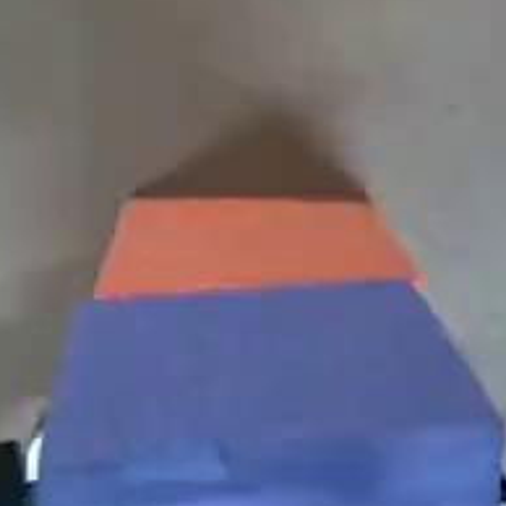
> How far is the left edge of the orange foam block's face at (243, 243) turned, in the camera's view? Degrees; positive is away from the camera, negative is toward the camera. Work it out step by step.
Normal (right, down, forward): (0.00, -0.96, -0.27)
Result: 0
